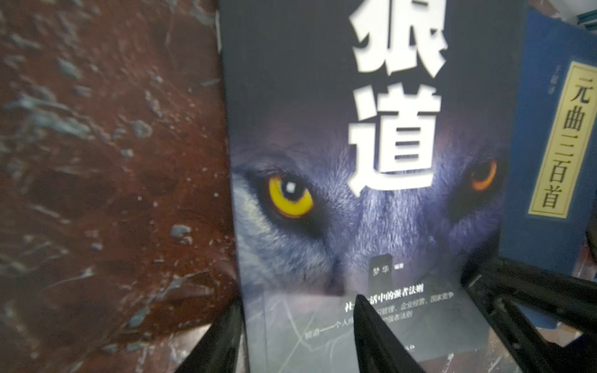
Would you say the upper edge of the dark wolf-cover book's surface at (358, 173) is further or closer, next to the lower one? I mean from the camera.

Closer.

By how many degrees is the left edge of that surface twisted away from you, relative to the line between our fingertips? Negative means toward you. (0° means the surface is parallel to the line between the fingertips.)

-17

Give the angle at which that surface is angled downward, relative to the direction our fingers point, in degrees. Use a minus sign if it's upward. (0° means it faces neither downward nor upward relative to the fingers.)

-16

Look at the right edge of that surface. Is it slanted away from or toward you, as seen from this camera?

Away from me.

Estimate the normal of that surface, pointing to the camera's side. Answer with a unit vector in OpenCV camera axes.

(0.30, 0.19, -0.94)

